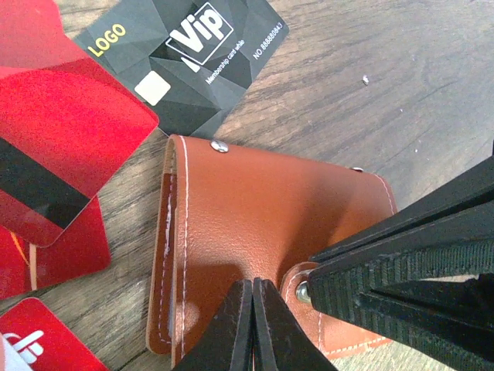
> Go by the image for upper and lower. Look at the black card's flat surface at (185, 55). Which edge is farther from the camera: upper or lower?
the upper edge
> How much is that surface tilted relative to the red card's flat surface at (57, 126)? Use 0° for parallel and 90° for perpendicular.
1 degree
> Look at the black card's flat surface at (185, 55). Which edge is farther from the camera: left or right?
the right edge
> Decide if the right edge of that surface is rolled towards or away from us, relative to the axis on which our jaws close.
away from us
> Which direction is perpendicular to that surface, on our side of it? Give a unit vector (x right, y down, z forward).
[0.51, -0.15, -0.85]
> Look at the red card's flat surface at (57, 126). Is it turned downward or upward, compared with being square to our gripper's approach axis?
upward
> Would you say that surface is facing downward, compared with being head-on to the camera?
nope
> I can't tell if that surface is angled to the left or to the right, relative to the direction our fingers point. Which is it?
to the right
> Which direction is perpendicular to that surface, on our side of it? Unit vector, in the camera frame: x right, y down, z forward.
[0.50, -0.15, -0.85]
